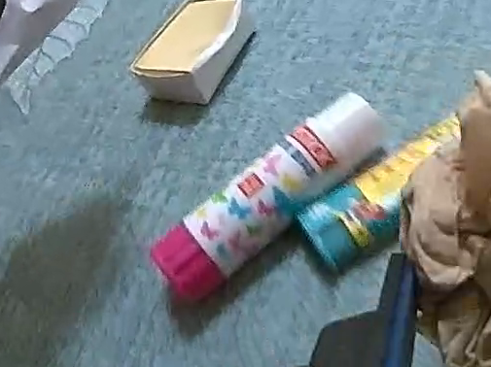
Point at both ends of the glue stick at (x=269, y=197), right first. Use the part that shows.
(x=373, y=107) and (x=167, y=287)
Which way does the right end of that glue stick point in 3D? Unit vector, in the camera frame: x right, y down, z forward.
(0.76, -0.64, 0.09)
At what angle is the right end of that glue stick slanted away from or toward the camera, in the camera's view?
6 degrees away.
